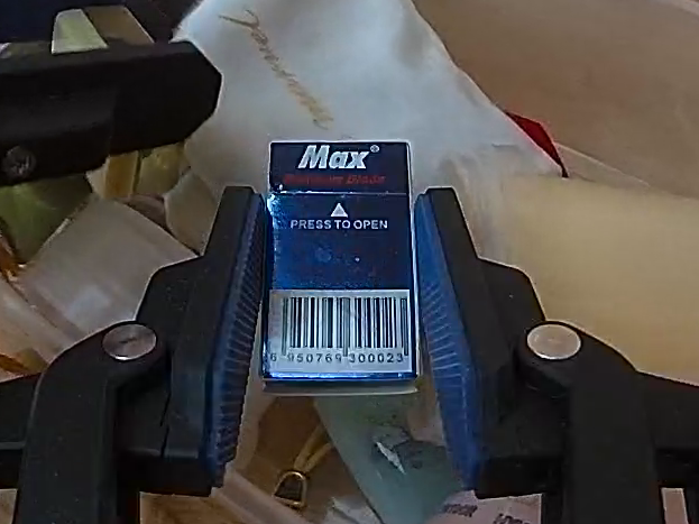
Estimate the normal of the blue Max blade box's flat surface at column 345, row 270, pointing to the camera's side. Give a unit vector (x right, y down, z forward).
[-0.01, -0.30, -0.95]

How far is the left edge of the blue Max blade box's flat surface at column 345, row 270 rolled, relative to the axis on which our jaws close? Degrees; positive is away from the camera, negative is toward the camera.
2

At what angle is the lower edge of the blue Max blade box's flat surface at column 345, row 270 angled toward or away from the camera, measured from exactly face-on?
toward by 17°

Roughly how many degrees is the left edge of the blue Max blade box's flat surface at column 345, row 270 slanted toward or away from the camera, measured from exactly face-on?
away by 1°

